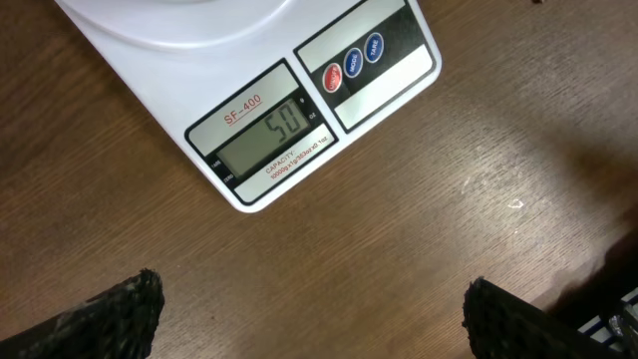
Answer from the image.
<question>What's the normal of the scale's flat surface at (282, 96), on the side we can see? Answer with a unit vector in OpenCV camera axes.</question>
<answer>[0.22, 0.29, -0.93]</answer>
